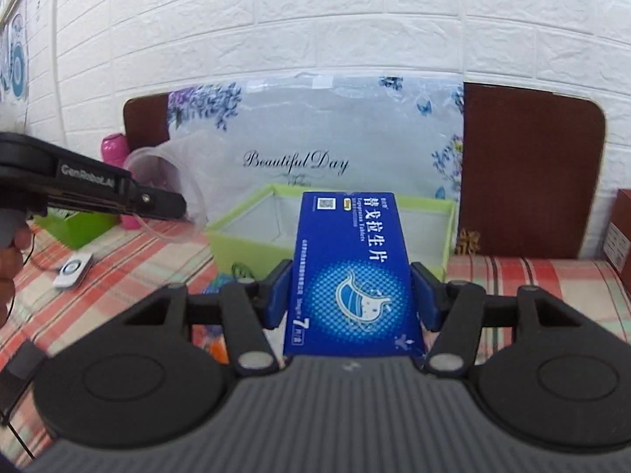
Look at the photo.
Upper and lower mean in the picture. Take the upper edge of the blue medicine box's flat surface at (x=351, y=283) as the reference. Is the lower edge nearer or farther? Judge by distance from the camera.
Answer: nearer
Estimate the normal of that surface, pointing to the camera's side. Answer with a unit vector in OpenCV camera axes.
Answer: [-0.07, -0.69, -0.72]
